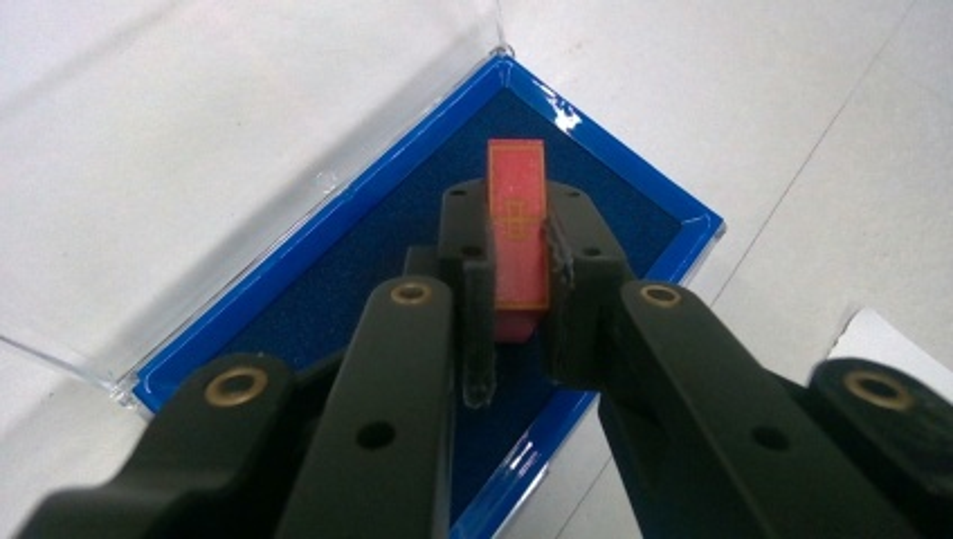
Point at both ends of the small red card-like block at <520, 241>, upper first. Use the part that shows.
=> <513, 139> and <527, 342>
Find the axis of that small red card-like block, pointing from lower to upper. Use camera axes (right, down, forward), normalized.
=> x=-0.04, y=-0.97, z=0.23
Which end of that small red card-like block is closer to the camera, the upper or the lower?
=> Lower.
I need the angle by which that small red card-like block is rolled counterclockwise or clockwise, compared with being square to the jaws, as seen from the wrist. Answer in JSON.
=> {"direction": "CCW", "degrees": 3}
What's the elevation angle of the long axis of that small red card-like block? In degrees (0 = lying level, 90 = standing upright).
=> 5°.
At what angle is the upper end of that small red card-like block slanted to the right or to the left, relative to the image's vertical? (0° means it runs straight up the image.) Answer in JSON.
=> {"direction": "left", "degrees": 4}
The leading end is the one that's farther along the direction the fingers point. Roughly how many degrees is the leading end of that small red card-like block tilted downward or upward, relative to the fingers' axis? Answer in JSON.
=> {"direction": "up", "degrees": 59}
